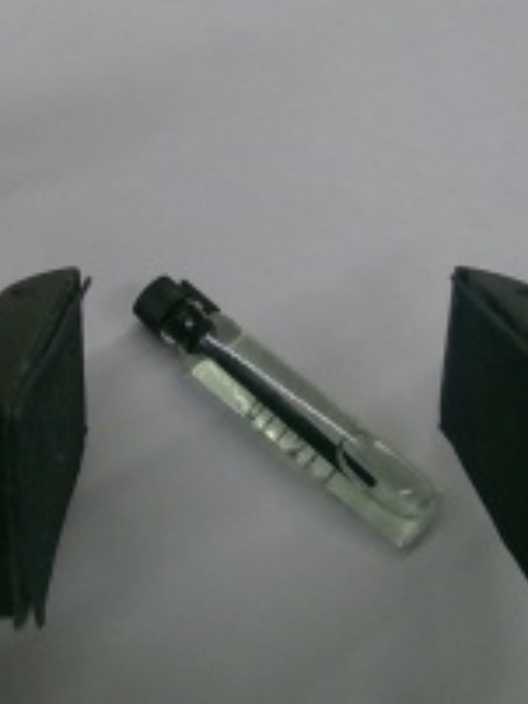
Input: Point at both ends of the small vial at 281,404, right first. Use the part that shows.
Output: 425,529 and 149,288
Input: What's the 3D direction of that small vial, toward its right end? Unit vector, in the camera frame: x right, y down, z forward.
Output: (0.76, 0.65, -0.11)
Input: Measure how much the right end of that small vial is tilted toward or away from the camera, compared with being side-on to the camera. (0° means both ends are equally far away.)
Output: 3° toward
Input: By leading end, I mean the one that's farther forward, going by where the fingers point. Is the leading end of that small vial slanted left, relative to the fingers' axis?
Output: yes
